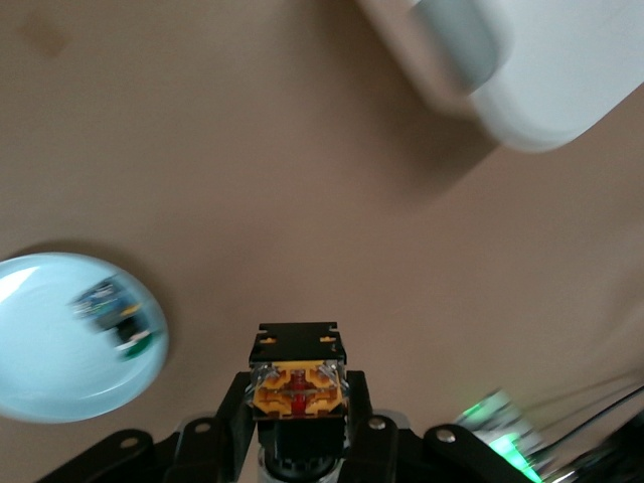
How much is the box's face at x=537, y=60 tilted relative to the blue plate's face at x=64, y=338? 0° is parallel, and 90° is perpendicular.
1°

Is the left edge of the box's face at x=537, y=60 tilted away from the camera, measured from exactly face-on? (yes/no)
no

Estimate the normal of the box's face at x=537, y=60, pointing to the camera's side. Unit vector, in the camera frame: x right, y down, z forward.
[0.19, 0.32, -0.93]

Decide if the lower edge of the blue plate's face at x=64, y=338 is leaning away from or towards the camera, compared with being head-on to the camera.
away

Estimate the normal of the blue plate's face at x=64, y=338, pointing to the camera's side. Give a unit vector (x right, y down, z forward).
[0.20, 0.31, -0.93]

